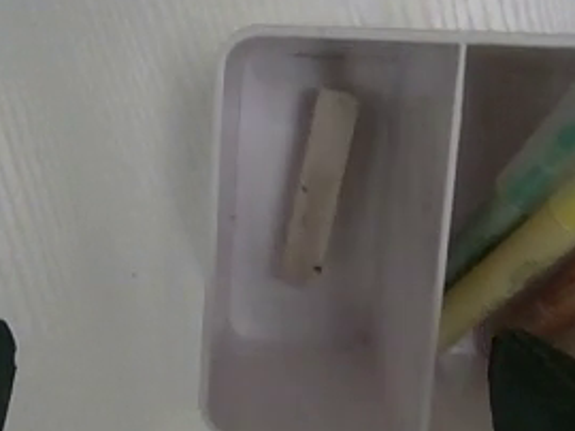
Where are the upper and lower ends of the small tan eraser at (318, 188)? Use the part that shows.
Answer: (338, 91) and (299, 284)
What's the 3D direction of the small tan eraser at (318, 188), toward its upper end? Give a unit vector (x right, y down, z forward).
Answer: (0.18, -0.94, -0.30)
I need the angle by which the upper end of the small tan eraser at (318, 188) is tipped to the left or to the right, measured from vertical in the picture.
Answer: 12° right.
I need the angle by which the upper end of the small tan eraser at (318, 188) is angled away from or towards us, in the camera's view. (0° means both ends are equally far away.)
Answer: 16° towards.
